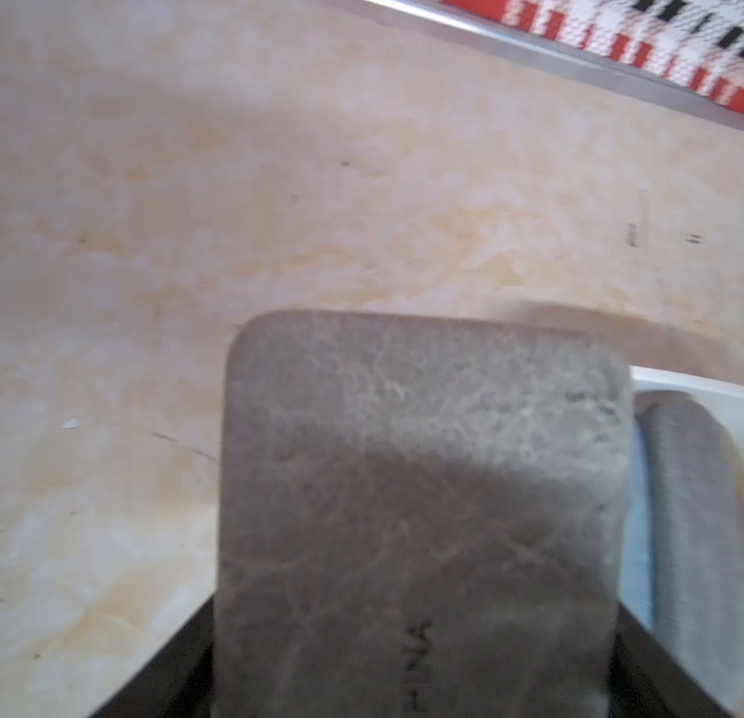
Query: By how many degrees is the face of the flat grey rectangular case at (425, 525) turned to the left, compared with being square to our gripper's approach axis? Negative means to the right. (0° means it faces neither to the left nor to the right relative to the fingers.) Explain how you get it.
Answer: Normal (right, down, forward): [-0.06, 0.05, -1.00]
Fingers: [0.07, -0.46, 0.89]
Result: -1
